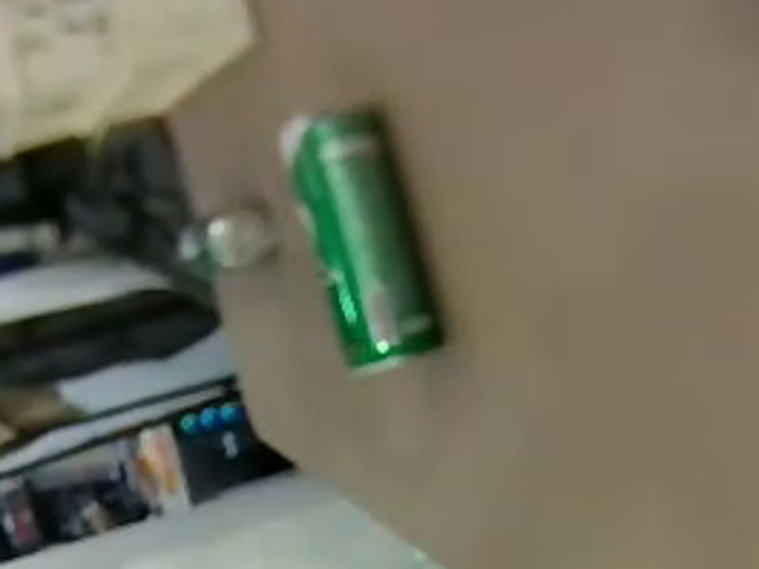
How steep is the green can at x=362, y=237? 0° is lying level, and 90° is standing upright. 1 deg.
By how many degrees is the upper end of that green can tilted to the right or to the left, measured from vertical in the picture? 16 deg left.
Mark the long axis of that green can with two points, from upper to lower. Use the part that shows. x=323, y=110 and x=398, y=365
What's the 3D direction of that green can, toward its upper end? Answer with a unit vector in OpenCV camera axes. [-0.26, -0.96, -0.02]
